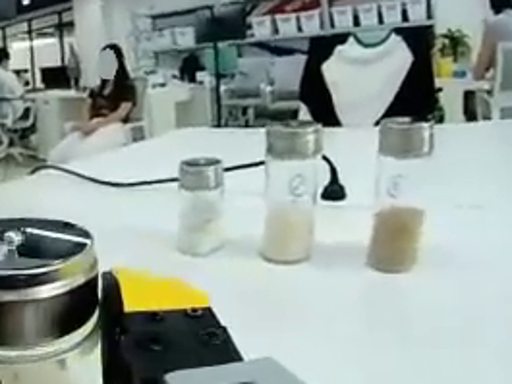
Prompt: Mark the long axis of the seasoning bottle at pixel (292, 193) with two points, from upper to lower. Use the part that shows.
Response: (294, 122) and (284, 263)

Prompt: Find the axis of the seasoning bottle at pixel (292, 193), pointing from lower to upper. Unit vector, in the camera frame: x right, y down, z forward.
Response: x=0.03, y=-0.96, z=-0.28

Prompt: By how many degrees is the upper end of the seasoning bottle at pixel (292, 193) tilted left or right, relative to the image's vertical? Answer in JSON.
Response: {"direction": "right", "degrees": 4}

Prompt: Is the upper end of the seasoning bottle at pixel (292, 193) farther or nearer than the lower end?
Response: Nearer.

